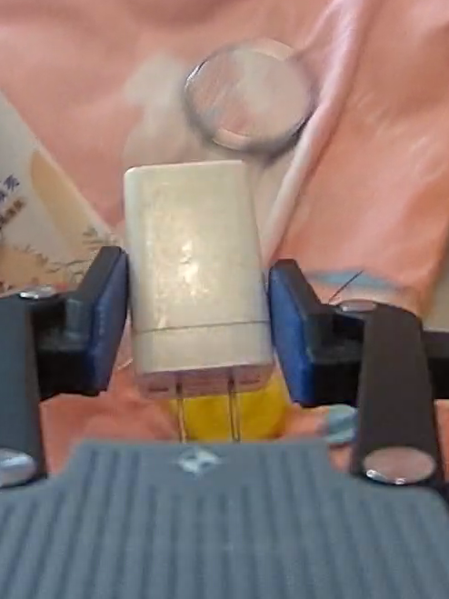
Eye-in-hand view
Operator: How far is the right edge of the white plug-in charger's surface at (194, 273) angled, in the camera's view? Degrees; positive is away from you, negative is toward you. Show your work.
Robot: Normal (right, down, forward): x=-0.01, y=-0.43, z=-0.90
Result: -3
